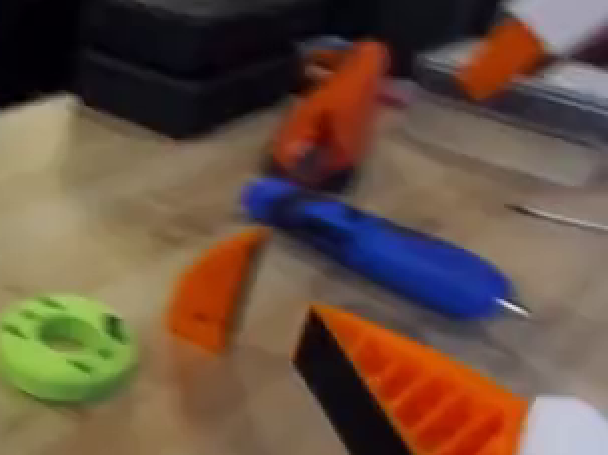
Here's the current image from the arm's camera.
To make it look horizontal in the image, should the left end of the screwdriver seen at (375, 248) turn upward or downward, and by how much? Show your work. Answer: Ends: left (244, 188); right (527, 318)
Result: turn it down by 25°
